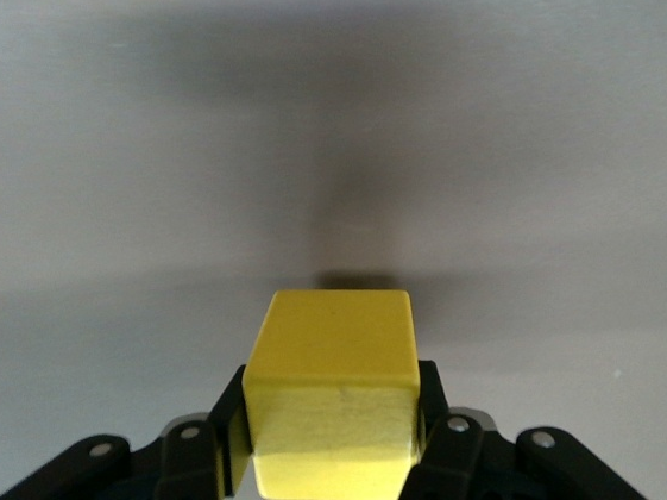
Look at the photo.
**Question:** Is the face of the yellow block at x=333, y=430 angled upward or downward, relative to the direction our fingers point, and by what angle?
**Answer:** downward by 13 degrees

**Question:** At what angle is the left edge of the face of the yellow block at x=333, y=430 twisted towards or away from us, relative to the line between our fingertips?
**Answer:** away from us by 2 degrees

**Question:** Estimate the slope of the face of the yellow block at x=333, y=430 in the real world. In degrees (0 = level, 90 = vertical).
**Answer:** 4 degrees

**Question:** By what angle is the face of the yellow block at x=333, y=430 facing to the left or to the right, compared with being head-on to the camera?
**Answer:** to the left by 7 degrees

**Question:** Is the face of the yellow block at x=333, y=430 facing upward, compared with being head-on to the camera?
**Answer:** no

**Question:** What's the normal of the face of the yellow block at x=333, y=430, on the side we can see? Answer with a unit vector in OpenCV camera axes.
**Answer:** (-0.10, 0.41, -0.91)

